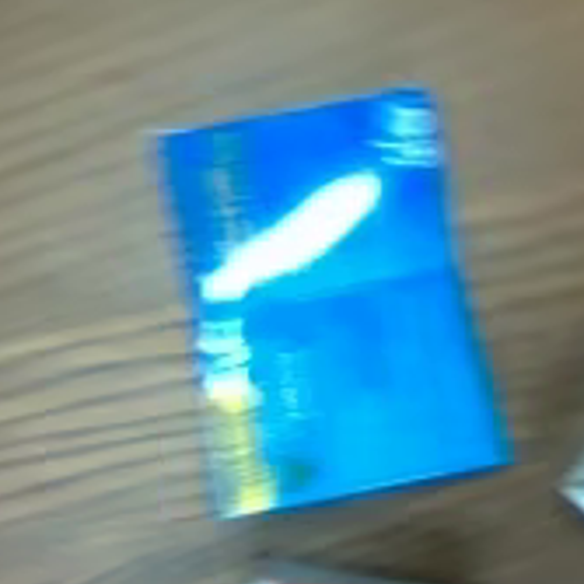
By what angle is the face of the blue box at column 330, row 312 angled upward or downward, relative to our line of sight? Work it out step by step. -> Normal (right, down, forward): x=-0.02, y=-0.05, z=-1.00
Result: Up by 2°.
